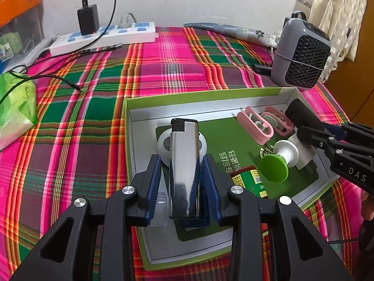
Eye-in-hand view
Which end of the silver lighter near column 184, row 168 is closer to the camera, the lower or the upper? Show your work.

Ends: lower column 185, row 218; upper column 183, row 118
Axis, upper to lower (right, down, forward): x=0.02, y=0.94, z=-0.33
Result: The lower end

